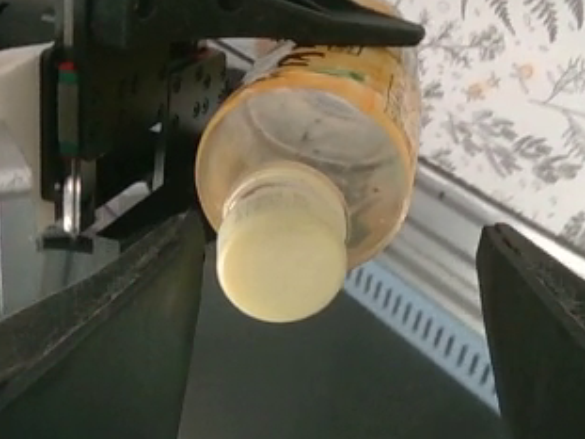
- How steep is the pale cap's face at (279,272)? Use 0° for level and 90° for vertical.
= 50°
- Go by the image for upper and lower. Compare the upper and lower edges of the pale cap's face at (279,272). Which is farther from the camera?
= lower
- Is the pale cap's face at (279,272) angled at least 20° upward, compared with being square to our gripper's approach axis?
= yes
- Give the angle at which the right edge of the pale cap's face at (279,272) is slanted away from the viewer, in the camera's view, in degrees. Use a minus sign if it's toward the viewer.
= 0
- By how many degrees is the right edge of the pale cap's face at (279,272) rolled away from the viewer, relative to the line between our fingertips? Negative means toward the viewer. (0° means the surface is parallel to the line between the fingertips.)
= 5
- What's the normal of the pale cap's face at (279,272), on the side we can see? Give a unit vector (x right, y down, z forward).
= (0.01, 0.31, -0.95)
